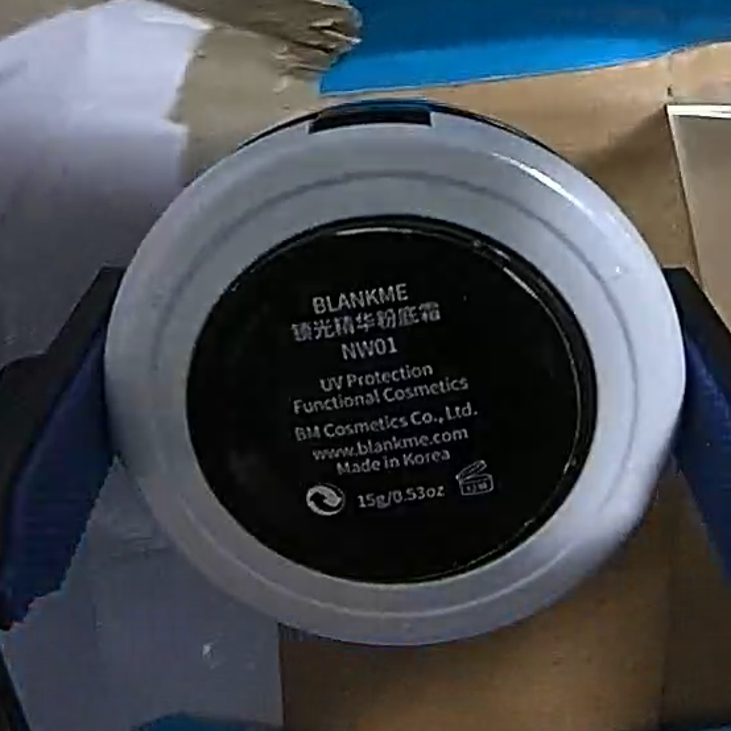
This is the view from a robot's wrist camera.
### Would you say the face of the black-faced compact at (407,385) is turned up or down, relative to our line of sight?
Down.

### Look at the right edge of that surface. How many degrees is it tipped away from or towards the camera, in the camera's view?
Towards by 1 degree.

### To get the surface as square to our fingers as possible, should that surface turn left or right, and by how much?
Turn it right by 3 degrees.

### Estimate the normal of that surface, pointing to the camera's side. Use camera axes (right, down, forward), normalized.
(-0.07, 0.26, -0.96)

